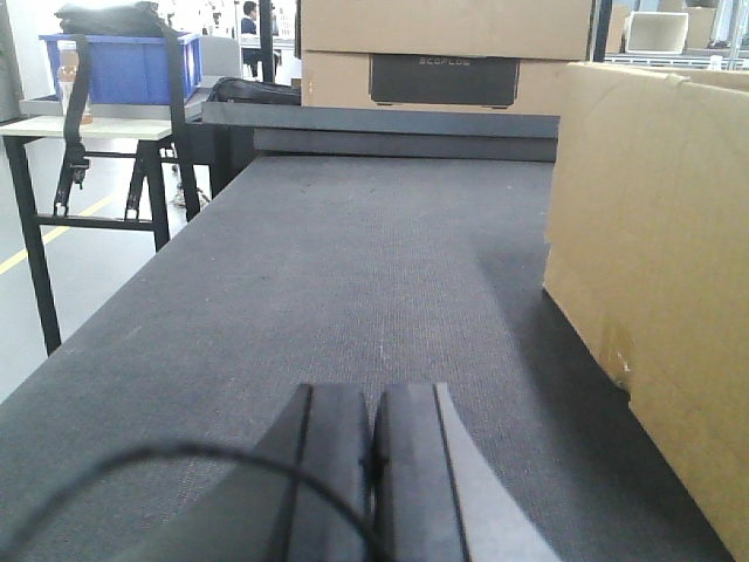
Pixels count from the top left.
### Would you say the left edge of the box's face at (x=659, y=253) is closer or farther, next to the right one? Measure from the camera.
Farther

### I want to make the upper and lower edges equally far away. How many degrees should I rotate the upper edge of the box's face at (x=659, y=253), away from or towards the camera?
Turn it away from the camera by 5 deg

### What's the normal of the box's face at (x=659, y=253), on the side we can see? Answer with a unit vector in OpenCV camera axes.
x=-1.00, y=0.04, z=0.00

